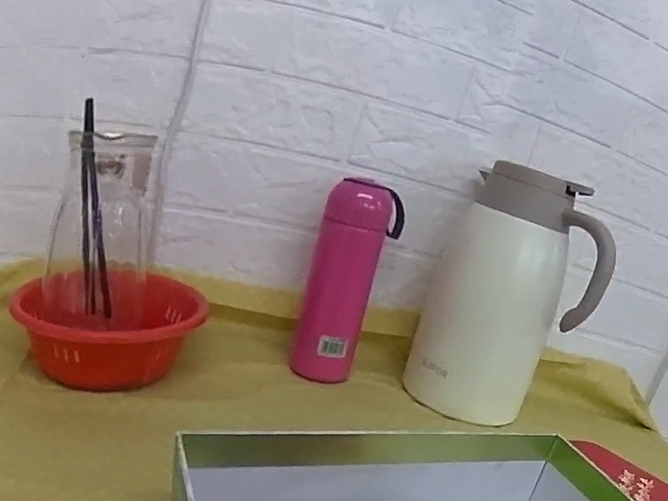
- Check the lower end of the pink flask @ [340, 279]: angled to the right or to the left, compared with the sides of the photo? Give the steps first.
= Ends: lower [316, 381]; upper [368, 179]
Result: left
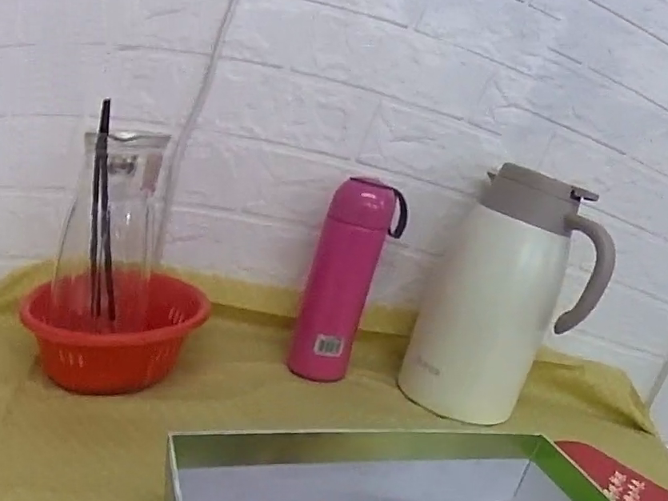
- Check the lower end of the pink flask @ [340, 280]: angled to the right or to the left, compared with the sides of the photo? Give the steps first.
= Ends: lower [309, 381]; upper [377, 181]
Result: left
